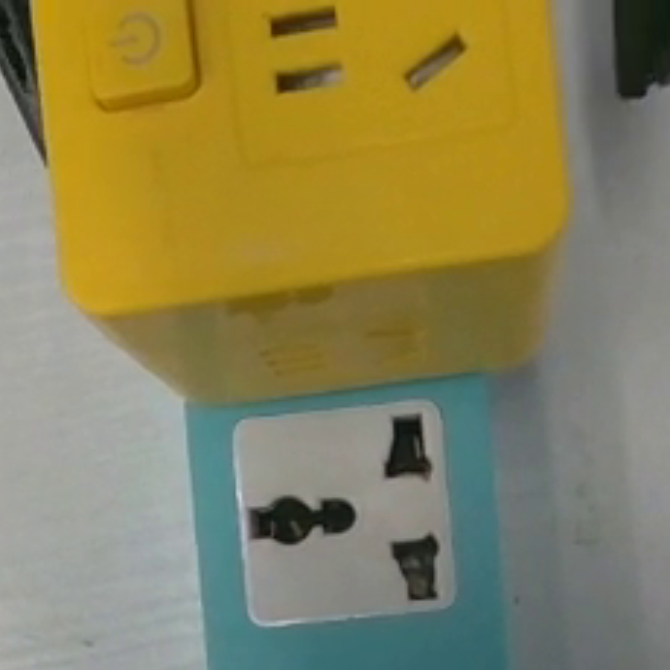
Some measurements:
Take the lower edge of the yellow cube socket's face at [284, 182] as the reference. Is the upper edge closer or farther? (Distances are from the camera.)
farther

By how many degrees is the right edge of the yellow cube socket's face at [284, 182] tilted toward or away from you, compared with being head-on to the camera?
3° toward

